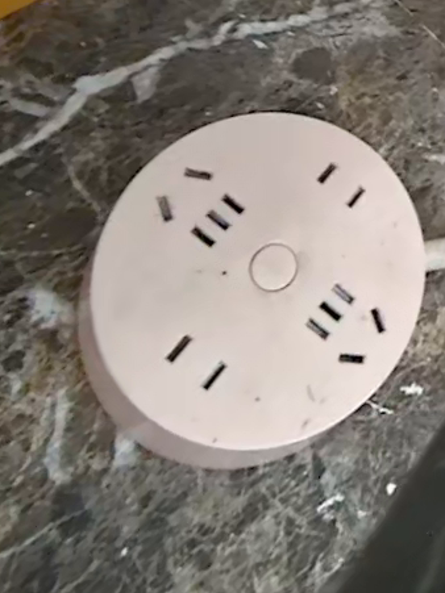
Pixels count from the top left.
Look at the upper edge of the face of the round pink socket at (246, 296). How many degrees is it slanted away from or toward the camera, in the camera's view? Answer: 15° away
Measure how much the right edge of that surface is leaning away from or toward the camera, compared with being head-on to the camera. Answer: 12° away
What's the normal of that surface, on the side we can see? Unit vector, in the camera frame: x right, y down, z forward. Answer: [0.18, -0.25, -0.95]
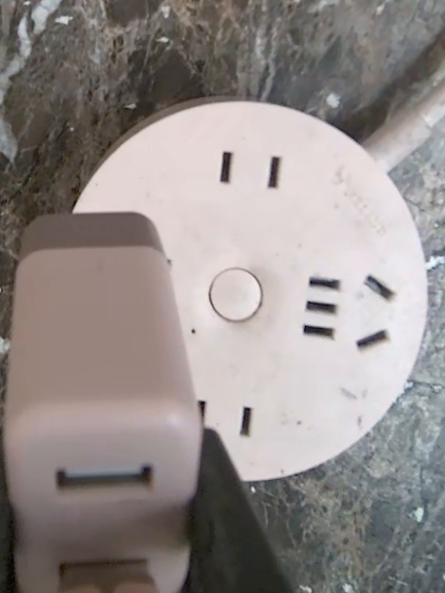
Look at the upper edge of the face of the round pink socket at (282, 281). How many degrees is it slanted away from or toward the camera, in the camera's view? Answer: 18° toward
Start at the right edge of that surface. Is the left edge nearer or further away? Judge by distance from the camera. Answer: nearer
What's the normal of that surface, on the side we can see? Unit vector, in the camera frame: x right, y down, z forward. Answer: [0.11, 0.33, -0.94]
